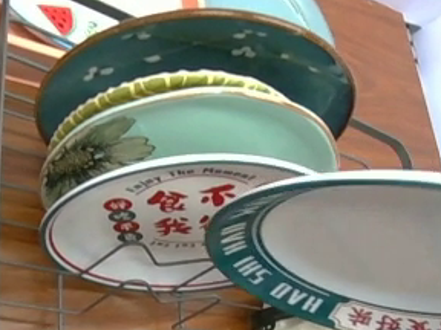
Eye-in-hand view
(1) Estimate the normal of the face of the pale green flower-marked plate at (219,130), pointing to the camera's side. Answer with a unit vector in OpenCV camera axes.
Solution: [0.03, 0.85, -0.53]
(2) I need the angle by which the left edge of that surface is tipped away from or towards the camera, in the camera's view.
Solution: Towards by 3°.
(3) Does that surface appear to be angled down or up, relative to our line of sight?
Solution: Down.
